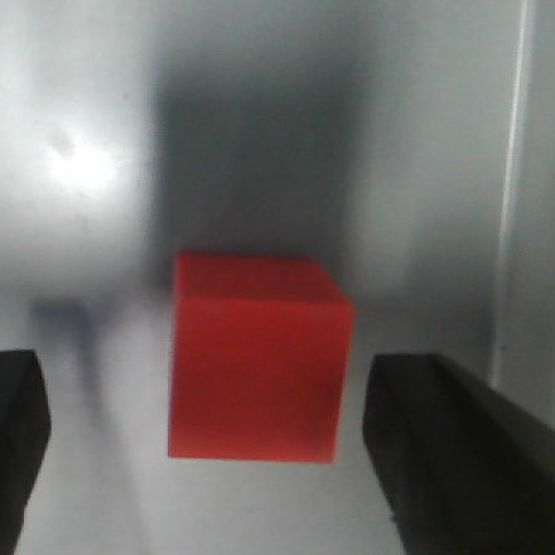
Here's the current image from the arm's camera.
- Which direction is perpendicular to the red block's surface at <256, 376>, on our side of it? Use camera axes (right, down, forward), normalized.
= (0.11, 0.28, -0.95)
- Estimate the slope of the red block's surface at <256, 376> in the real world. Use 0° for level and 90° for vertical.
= 3 degrees
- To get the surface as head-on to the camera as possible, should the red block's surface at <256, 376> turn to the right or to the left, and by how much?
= turn it left by 5 degrees
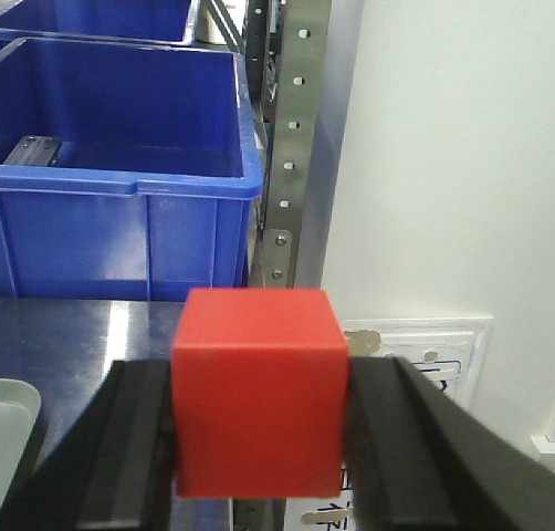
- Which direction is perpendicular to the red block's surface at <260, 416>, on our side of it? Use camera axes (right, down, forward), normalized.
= (0.11, 0.33, -0.94)
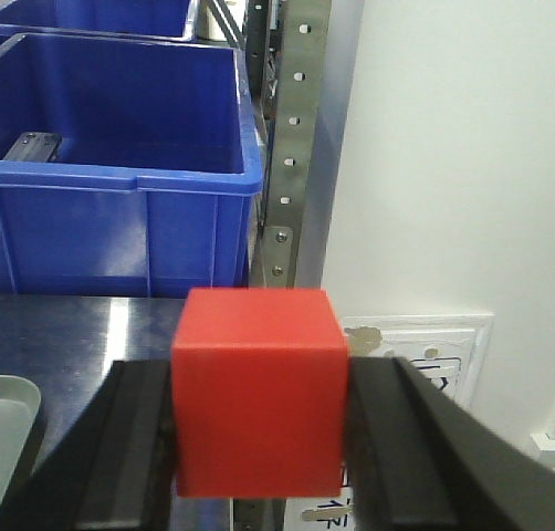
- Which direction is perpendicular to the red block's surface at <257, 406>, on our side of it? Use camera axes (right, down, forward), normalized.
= (0.12, 0.45, -0.89)
